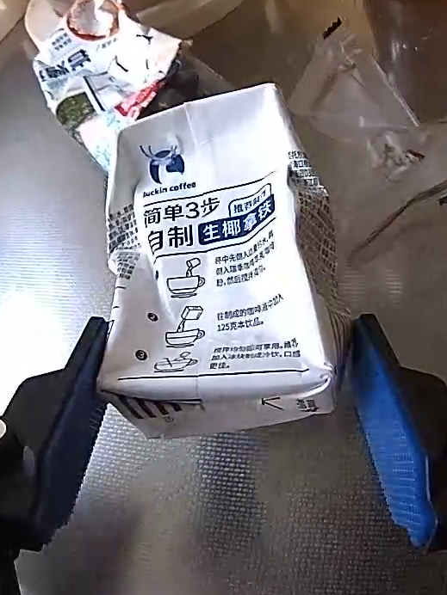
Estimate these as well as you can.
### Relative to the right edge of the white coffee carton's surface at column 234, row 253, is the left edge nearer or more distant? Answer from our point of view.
More distant.

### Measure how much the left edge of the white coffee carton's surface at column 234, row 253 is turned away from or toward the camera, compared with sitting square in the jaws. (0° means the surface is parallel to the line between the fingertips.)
Away by 22°.

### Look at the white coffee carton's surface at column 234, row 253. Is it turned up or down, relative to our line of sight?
Up.

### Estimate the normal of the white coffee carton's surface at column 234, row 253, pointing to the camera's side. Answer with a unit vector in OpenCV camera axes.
x=-0.38, y=-0.37, z=-0.85

